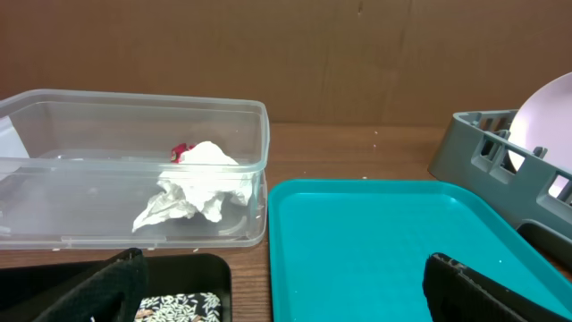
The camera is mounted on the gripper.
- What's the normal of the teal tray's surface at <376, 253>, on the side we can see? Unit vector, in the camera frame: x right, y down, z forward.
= (0.08, -0.86, -0.51)
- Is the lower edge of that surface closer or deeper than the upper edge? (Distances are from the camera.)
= Closer.
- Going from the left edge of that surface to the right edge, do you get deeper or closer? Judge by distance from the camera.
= Deeper.
